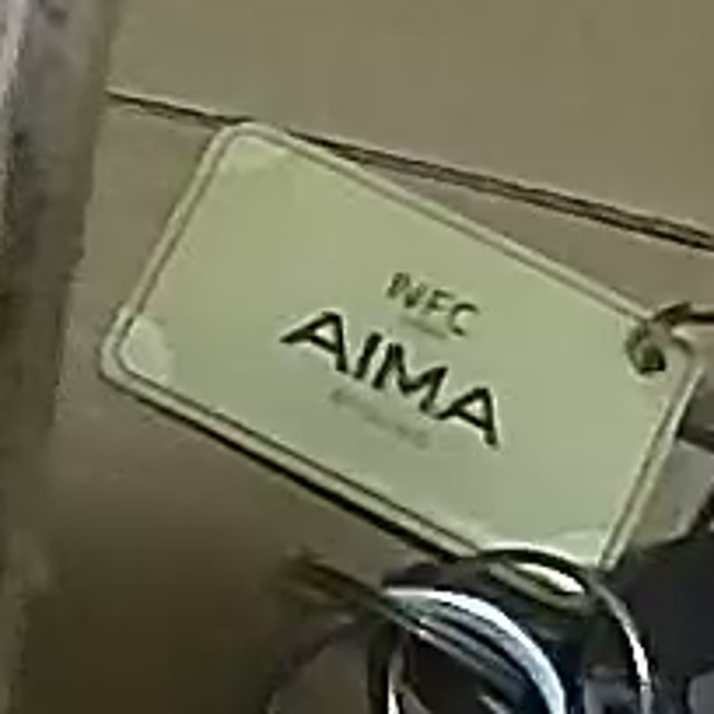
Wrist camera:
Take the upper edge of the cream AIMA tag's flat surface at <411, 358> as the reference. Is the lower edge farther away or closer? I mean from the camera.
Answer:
Closer
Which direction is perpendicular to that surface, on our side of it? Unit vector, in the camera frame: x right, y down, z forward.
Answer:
(0.17, -0.41, -0.90)
